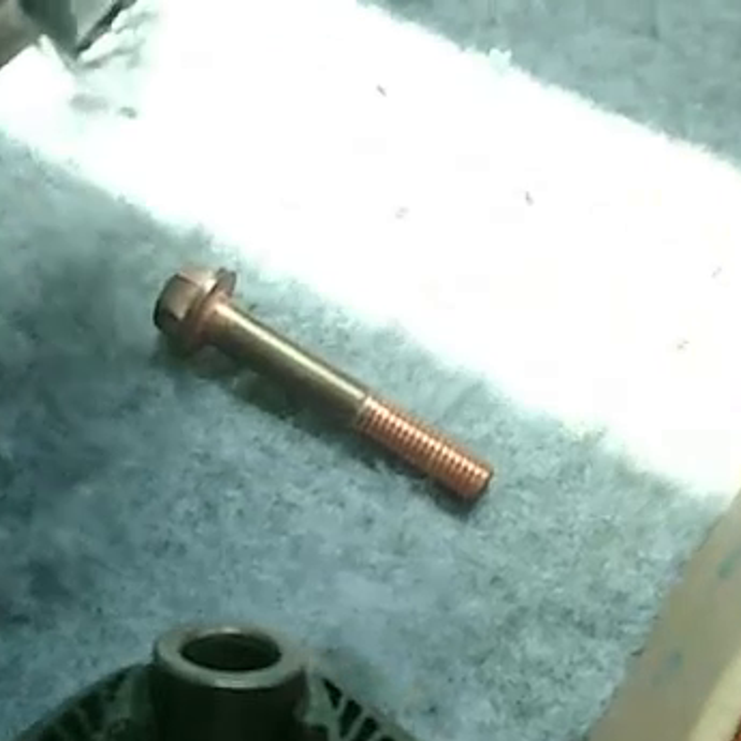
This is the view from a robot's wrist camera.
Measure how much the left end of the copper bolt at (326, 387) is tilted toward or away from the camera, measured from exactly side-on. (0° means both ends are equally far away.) Away from the camera by 5 deg
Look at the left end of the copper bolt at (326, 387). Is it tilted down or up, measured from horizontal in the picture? Up
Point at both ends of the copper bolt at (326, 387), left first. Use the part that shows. (164, 288) and (487, 486)
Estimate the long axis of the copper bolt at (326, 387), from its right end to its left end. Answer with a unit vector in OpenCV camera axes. (-0.85, -0.52, 0.06)
